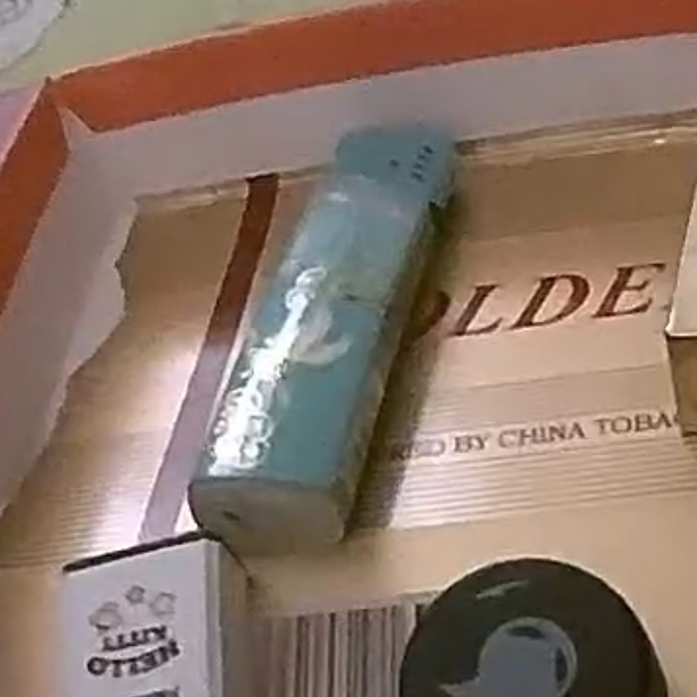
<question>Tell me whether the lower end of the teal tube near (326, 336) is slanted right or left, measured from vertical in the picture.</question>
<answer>left</answer>
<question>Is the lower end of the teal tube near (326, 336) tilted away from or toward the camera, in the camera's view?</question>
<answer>toward the camera</answer>
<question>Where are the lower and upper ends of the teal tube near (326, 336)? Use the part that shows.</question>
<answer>(254, 560) and (413, 117)</answer>
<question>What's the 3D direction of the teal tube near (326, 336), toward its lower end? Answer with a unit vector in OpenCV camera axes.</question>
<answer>[-0.24, 0.69, -0.68]</answer>
